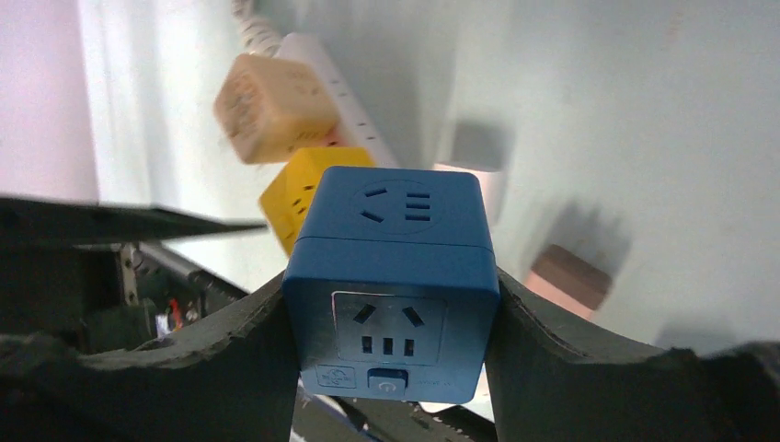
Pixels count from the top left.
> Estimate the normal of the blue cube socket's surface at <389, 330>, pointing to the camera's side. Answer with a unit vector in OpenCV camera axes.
[-0.07, 0.57, -0.82]
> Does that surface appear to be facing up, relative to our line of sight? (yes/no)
no
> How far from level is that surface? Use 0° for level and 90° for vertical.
39°
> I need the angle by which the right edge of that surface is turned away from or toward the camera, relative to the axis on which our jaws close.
toward the camera by 3°
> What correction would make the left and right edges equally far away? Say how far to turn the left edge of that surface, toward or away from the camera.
turn it toward the camera by 6°
